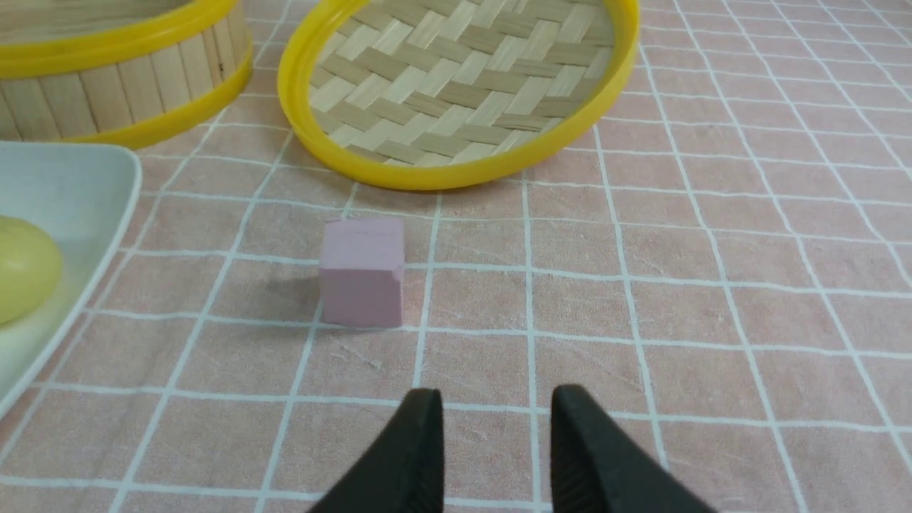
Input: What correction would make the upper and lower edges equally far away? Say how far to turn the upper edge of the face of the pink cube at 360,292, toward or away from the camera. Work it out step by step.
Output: Normal (right, down, forward): (-0.05, 0.67, -0.74)
Result: turn it 46 deg away from the camera
